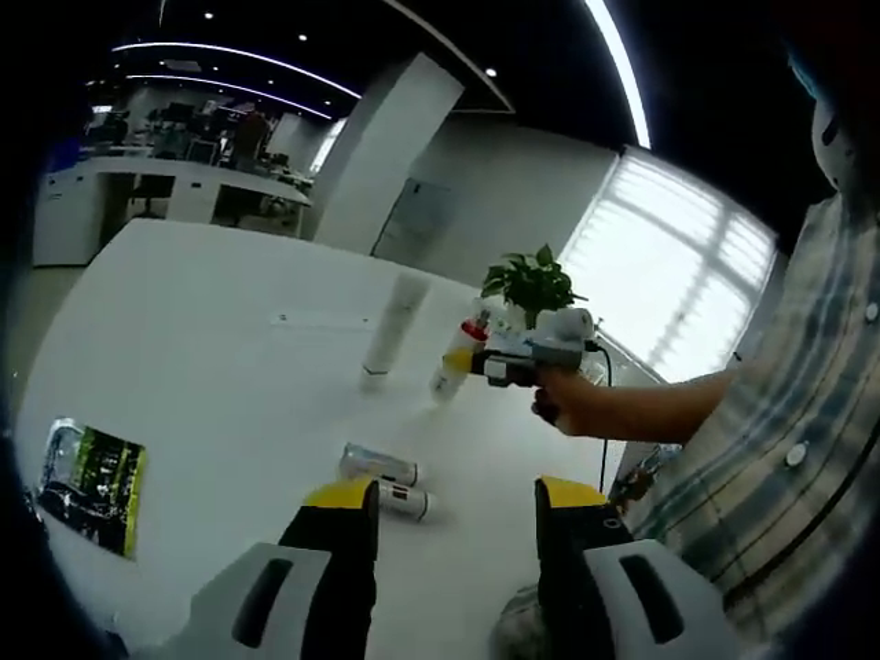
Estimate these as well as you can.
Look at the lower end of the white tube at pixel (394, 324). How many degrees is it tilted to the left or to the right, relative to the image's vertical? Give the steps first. Ends: lower (371, 375); upper (418, 272)
Result: to the left by 24 deg
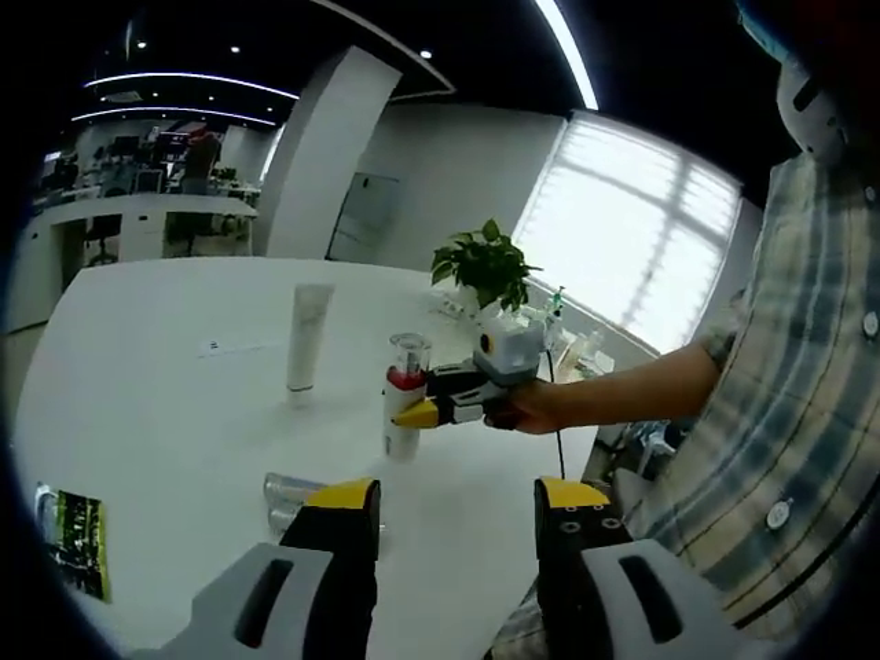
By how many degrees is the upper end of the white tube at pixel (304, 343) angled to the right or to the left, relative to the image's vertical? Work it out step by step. Ends: upper (316, 281); lower (297, 406)
Result: to the right by 8 deg
